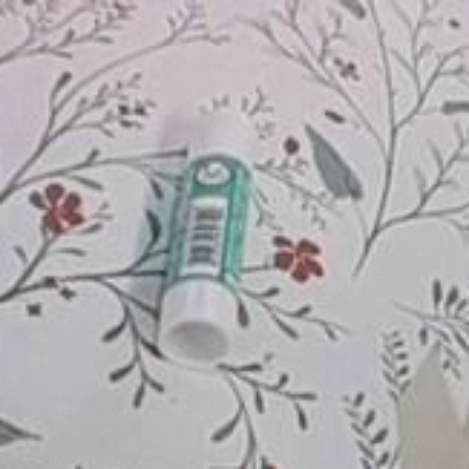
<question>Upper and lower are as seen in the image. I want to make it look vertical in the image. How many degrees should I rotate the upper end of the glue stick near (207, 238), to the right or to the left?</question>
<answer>turn it 7° left</answer>
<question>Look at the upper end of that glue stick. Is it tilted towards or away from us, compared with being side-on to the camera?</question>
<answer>away</answer>
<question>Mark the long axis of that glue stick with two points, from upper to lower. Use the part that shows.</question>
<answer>(226, 109) and (194, 366)</answer>
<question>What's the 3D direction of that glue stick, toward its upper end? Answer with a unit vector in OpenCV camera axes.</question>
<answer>x=0.05, y=-0.72, z=0.69</answer>
